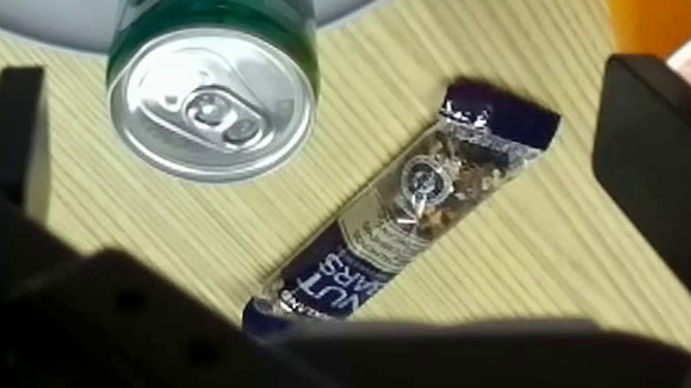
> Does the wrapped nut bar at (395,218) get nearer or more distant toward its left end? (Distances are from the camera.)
More distant
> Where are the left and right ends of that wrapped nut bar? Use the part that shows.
(254,339) and (539,95)
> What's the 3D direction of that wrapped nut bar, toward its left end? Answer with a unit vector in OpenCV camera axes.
x=-0.63, y=0.58, z=0.51
